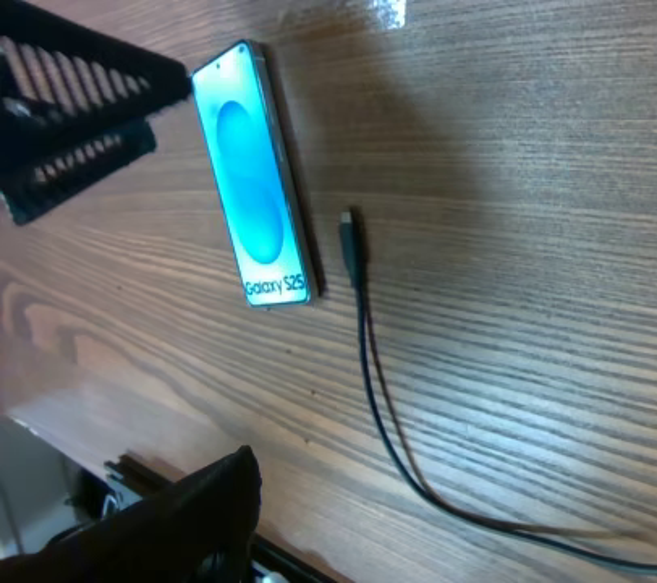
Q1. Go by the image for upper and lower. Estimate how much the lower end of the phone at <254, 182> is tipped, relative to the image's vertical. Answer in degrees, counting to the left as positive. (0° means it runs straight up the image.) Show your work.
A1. Ends: lower <284, 306>; upper <221, 41>
Result: -13

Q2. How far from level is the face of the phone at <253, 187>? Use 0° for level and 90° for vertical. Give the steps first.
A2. Normal (right, down, forward): (-0.77, 0.23, -0.59)
Up: (-0.77, 0.22, -0.60)
Result: 1°

